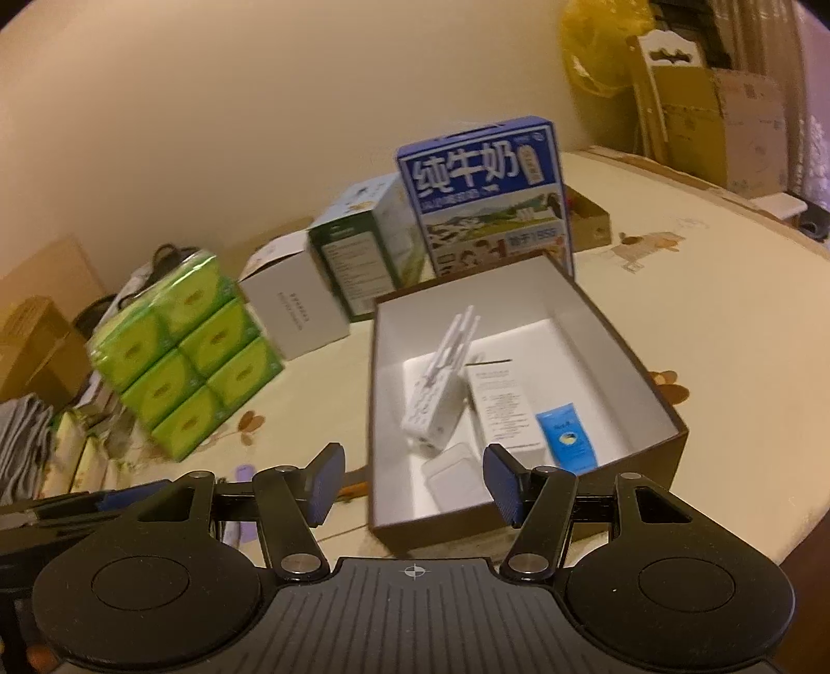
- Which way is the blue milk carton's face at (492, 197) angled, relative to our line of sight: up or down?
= Down.
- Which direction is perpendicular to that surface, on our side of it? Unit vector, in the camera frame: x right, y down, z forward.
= x=0.02, y=0.57, z=-0.82
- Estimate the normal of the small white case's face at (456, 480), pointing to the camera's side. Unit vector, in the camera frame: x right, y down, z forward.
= x=-0.30, y=-0.77, z=-0.56
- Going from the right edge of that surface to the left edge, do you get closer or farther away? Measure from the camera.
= Farther away.
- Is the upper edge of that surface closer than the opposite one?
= No.
